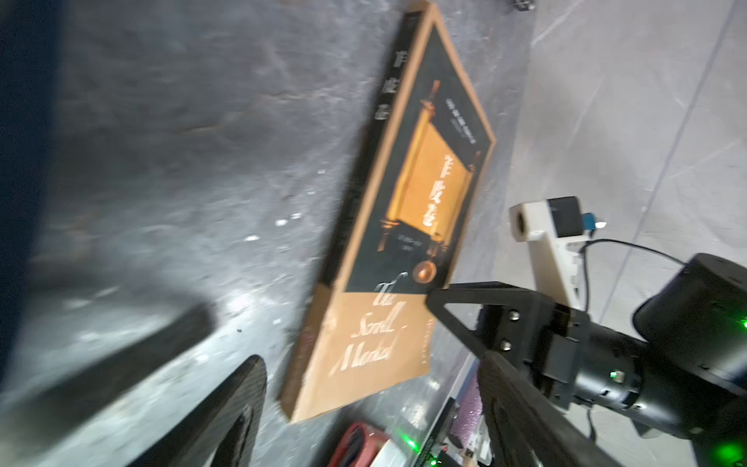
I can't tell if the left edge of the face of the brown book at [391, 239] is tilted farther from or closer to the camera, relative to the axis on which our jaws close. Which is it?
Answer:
closer
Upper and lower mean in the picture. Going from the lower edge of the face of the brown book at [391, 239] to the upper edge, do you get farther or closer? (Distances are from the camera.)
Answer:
closer
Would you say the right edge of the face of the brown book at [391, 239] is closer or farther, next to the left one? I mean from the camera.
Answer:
farther
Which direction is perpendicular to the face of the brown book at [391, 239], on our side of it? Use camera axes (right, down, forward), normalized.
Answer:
[0.76, 0.26, -0.60]
